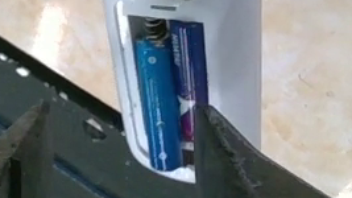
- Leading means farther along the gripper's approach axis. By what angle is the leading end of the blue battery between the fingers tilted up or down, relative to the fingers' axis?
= Up by 67 deg
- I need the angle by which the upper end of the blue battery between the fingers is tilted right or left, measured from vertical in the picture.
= Left by 6 deg
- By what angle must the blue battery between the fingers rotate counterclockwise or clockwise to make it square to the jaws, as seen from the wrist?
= Turn it clockwise by 7 deg
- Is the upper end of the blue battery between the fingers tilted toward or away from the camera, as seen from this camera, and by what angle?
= Toward the camera by 34 deg
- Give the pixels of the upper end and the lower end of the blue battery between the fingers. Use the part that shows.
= 152,38 and 167,170
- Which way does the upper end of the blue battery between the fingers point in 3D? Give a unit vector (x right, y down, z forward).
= x=-0.08, y=-0.83, z=-0.55
